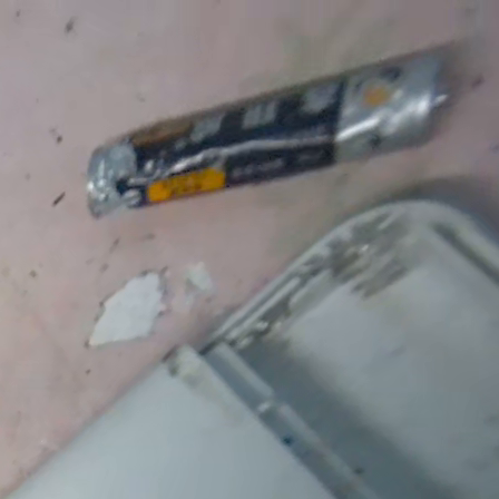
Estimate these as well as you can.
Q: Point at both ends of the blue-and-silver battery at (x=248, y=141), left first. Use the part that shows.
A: (x=87, y=182) and (x=448, y=91)
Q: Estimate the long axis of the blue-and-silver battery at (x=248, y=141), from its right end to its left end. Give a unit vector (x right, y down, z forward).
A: [-1.00, 0.04, 0.07]
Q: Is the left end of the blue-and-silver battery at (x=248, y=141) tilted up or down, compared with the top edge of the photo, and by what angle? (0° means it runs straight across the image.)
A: Down by 14°
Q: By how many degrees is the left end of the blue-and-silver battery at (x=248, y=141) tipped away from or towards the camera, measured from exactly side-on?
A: Away from the camera by 4°
